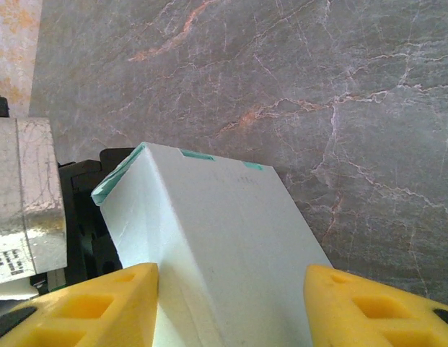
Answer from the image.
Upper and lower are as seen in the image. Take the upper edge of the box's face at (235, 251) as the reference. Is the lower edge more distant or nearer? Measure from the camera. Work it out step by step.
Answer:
Normal (right, down, forward): [0.64, -0.60, -0.47]
Result: nearer
